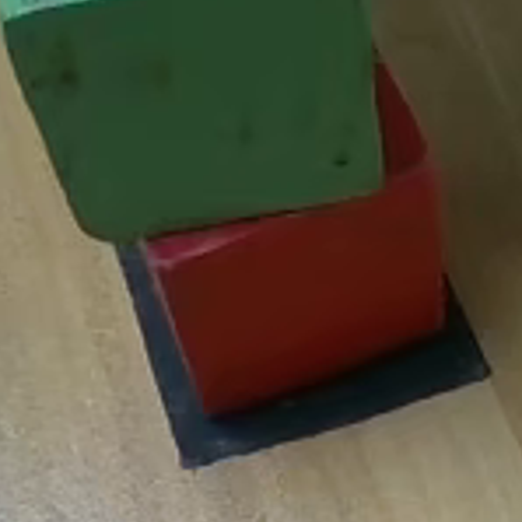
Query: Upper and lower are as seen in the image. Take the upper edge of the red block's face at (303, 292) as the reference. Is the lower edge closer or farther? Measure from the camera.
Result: Farther.
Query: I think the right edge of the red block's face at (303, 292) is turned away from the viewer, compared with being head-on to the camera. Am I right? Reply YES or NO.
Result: YES
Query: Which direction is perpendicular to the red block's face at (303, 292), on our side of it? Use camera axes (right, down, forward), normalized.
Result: [0.32, 0.69, -0.65]
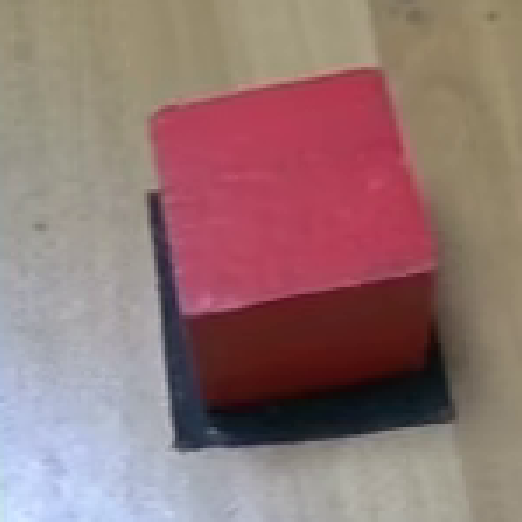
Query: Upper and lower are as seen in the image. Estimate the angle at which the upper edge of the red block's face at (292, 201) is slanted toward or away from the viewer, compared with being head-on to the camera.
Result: Away from the viewer by 29 degrees.
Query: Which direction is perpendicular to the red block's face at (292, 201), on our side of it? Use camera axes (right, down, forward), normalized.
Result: [-0.03, -0.45, -0.89]
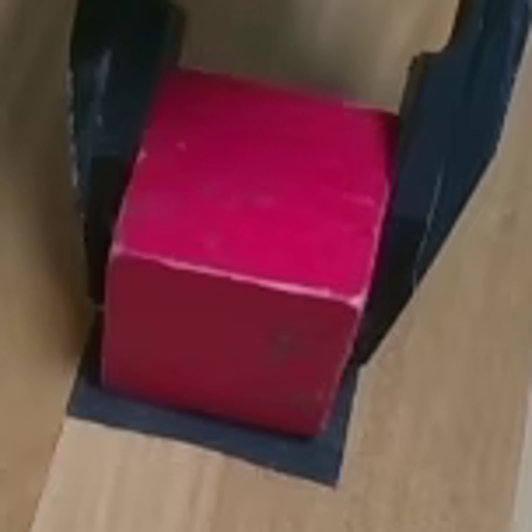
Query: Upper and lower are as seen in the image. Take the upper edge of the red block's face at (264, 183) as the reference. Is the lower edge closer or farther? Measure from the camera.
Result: Closer.
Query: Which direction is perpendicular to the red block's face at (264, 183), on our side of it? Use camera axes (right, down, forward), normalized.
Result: [0.15, -0.60, -0.79]
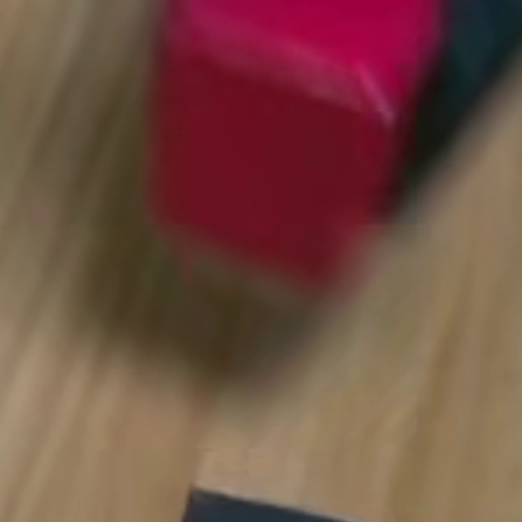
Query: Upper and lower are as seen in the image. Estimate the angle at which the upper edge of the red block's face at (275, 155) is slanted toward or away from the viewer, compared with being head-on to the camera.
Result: Toward the viewer by 30 degrees.
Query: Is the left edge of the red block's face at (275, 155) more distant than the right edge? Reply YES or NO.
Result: YES
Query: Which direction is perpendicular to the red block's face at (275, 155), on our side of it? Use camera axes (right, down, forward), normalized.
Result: [-0.37, 0.52, -0.77]
